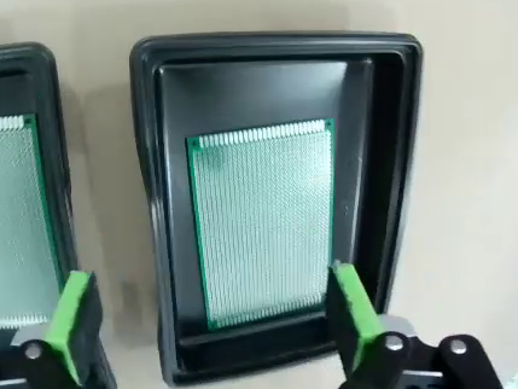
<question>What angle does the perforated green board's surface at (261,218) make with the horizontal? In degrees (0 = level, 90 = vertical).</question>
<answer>1°.</answer>
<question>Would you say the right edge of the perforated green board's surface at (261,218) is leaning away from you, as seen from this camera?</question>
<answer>Yes.</answer>
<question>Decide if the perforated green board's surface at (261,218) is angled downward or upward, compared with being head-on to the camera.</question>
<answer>Down.</answer>
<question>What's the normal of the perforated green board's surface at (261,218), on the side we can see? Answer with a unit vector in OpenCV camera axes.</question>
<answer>x=0.32, y=0.37, z=-0.87</answer>
